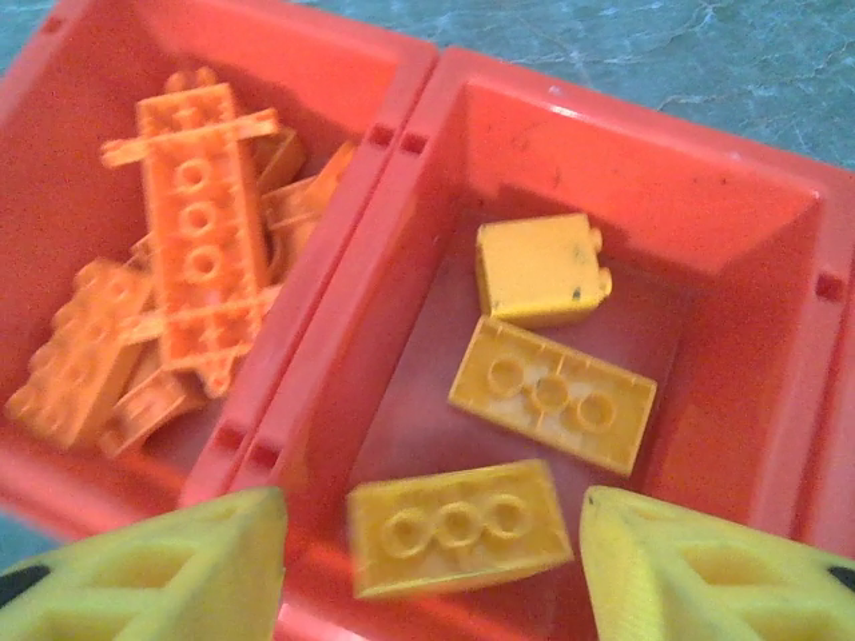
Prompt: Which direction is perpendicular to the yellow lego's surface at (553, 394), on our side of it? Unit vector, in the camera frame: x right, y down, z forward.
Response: x=-0.05, y=-0.21, z=-0.98

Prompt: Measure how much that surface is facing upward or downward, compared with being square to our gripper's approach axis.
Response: 39° up.

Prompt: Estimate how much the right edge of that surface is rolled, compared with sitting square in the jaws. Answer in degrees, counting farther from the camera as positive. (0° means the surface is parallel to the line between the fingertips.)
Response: -2

